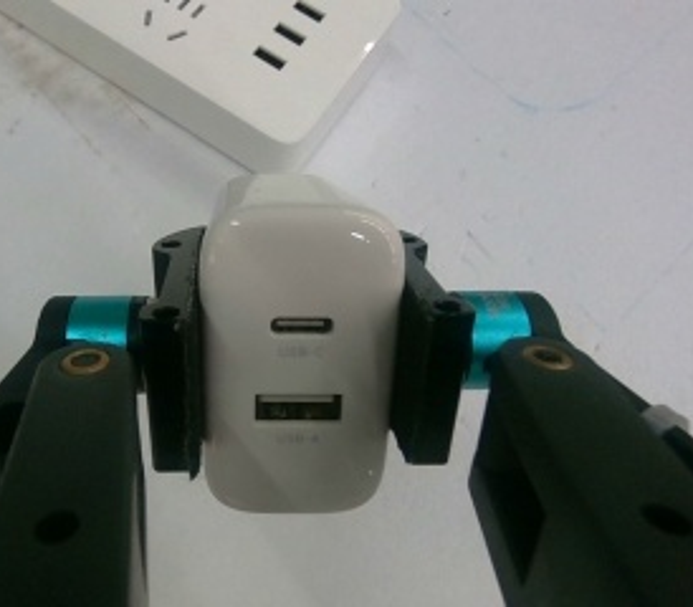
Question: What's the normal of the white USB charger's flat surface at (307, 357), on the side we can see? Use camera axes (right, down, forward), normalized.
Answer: x=0.20, y=0.24, z=-0.95

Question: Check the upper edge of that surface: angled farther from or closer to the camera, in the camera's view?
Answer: closer

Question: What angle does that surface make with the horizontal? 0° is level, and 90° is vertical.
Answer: 31°

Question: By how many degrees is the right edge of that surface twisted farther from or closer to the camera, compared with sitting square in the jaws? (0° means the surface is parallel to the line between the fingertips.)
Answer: farther by 1°

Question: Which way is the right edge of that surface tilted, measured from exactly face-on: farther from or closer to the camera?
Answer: farther

